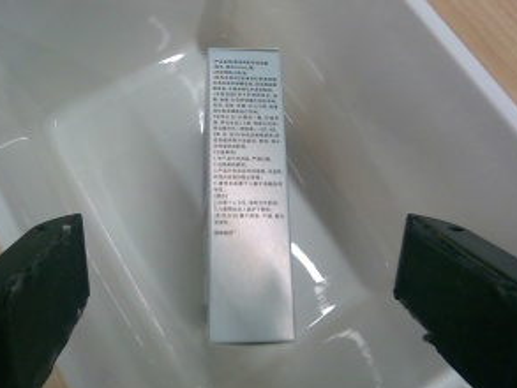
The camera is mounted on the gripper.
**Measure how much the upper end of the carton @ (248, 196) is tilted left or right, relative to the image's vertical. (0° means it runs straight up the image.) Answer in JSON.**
{"direction": "left", "degrees": 2}

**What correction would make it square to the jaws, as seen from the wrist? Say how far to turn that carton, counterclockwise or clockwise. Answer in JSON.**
{"turn": "clockwise", "degrees": 1}

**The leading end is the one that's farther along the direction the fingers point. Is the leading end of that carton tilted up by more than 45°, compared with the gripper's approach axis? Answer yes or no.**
Yes.

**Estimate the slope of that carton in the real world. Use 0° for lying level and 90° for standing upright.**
1°.

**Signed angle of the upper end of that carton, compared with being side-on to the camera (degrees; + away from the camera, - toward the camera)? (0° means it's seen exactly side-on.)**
18

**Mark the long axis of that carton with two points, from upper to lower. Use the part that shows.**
(243, 46) and (252, 343)

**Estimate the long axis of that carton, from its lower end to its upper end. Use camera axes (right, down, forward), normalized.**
[-0.04, -0.96, 0.28]

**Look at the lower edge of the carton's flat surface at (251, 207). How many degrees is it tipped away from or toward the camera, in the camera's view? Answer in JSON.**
{"direction": "toward", "degrees": 14}

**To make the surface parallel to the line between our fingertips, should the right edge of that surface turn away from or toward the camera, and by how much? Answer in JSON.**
{"turn": "toward", "degrees": 2}

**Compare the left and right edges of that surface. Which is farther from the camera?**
The right edge.

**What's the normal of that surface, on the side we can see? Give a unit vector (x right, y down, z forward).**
[0.16, -0.28, -0.95]

